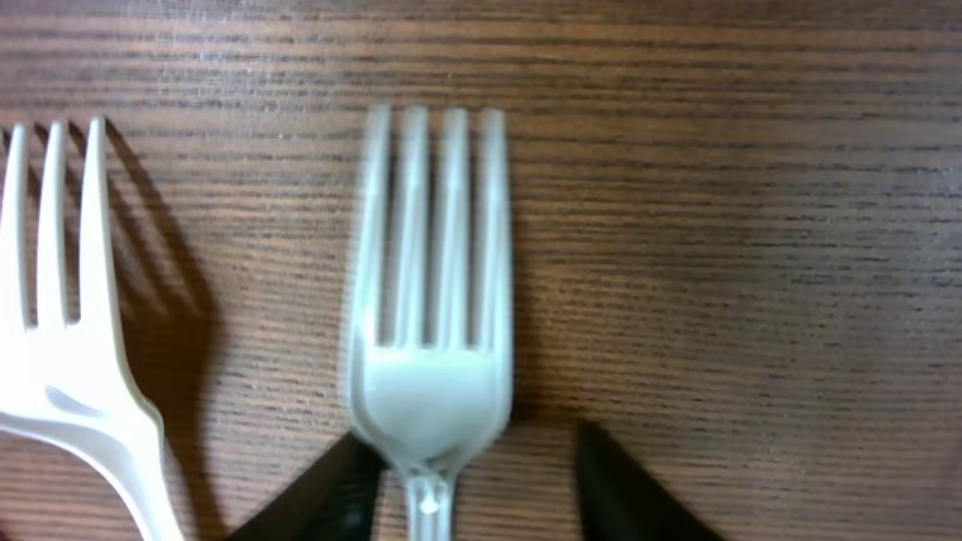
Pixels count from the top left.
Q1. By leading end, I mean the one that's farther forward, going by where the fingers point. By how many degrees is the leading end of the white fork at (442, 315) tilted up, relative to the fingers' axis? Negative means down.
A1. 69

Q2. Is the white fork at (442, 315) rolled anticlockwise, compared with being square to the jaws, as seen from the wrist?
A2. no

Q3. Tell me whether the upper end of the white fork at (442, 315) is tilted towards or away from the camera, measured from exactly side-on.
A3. towards

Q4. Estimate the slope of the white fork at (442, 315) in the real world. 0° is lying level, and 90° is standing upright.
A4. 11°

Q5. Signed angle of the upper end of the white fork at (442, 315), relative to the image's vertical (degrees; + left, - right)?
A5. -9

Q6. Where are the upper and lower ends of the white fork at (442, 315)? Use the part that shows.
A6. (474, 107) and (407, 539)

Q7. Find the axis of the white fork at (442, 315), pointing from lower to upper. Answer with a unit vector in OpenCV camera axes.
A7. (0.16, -0.98, -0.08)

